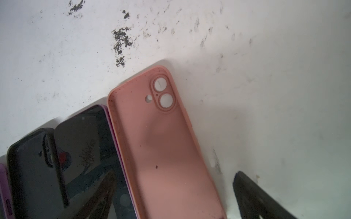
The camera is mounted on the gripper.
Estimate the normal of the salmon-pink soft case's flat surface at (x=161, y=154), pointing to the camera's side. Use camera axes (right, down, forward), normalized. (-0.19, -0.10, -0.98)
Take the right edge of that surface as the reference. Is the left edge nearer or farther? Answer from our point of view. Farther
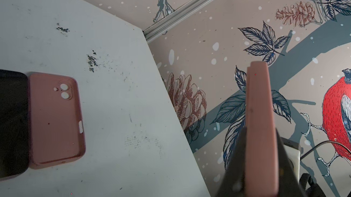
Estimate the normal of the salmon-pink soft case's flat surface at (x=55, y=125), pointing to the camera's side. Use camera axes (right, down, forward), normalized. (0.77, -0.49, -0.41)
